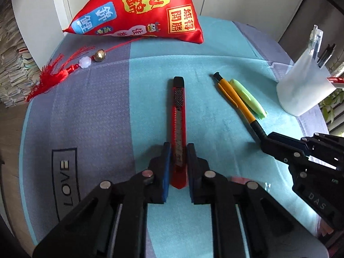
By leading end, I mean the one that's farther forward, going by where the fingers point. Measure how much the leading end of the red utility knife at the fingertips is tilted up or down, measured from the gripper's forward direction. up by 45°
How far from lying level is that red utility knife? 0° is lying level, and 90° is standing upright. 2°
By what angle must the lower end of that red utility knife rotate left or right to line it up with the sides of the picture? 0°
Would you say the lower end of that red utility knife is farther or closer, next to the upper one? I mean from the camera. closer
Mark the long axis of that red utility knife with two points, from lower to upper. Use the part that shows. x=179, y=189 and x=178, y=76
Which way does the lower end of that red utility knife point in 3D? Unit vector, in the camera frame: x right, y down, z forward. x=-0.02, y=0.92, z=-0.38
